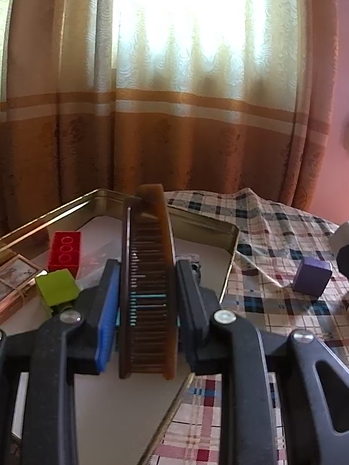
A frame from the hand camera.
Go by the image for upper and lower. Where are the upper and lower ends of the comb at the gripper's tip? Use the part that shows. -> (x=146, y=184) and (x=149, y=379)
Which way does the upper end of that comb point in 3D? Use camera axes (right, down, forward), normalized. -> [-0.07, -0.84, 0.54]
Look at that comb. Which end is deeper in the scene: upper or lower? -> upper
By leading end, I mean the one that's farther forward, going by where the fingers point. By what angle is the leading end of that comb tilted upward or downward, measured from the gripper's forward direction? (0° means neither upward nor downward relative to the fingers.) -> 35 deg up
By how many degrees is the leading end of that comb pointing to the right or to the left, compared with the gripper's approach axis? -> 1 deg left
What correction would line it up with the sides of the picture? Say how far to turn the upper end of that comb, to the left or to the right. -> turn it 1 deg right
